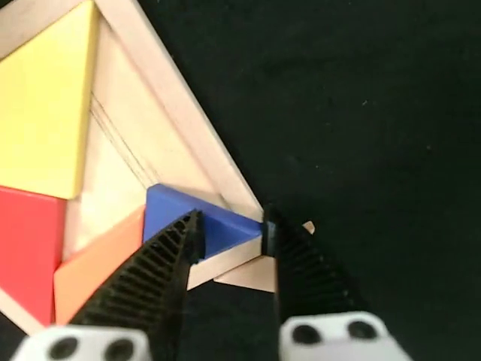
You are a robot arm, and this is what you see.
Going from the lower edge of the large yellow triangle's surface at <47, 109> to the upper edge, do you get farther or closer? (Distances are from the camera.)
Closer.

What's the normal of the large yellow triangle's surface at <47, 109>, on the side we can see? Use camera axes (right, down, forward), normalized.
(0.07, 0.41, -0.91)

